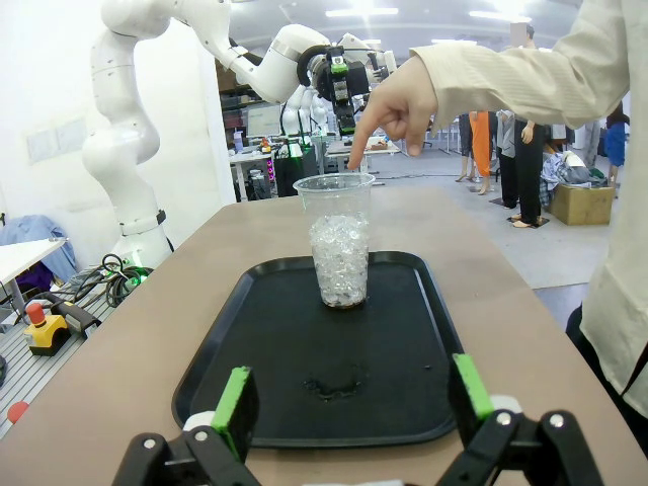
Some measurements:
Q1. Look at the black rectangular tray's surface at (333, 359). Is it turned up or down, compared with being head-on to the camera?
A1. Up

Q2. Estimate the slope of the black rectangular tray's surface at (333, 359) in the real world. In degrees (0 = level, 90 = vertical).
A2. 1°

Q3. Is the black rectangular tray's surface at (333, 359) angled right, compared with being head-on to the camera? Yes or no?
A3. No

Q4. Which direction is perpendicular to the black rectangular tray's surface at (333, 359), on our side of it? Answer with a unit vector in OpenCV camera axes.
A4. (-0.14, -0.92, -0.37)

